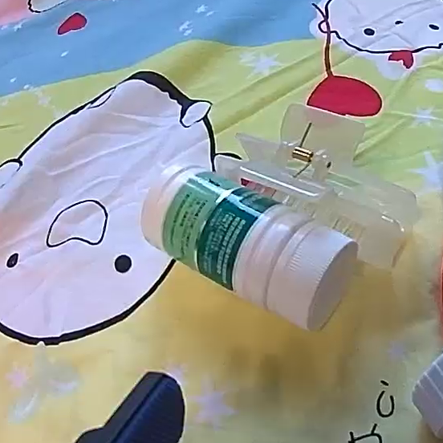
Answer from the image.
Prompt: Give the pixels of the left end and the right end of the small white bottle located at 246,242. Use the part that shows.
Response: 151,187 and 342,295

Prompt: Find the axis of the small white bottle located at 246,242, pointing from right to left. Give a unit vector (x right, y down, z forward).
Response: (-0.76, -0.42, 0.49)

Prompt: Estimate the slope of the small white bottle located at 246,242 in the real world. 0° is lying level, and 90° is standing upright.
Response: 2 deg

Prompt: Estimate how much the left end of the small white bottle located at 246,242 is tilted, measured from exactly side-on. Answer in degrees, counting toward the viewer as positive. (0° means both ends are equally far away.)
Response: -27

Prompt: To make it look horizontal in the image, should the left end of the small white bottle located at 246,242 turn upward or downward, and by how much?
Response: Turn it 29 deg down

